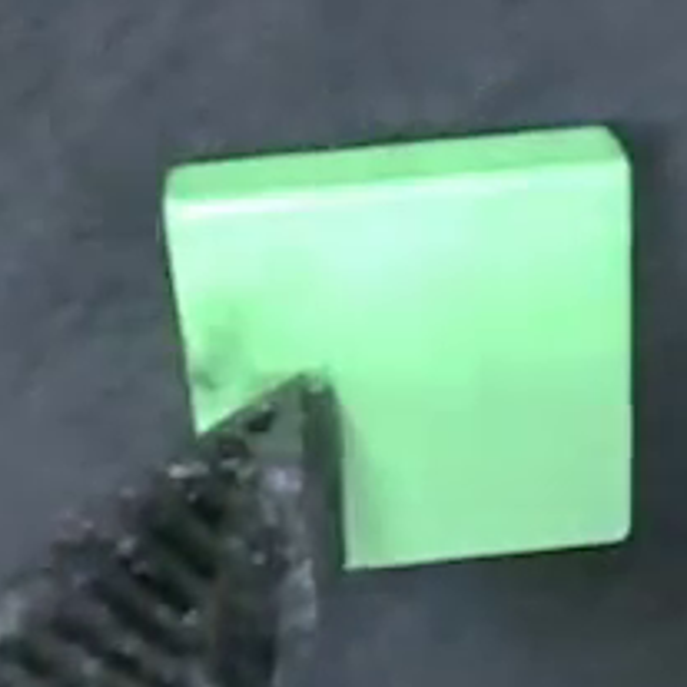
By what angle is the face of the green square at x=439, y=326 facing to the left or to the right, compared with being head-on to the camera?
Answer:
6 degrees right
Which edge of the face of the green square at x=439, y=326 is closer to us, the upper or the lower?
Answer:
Upper
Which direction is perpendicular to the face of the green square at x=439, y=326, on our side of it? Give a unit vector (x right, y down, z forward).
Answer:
(0.04, 0.44, -0.90)
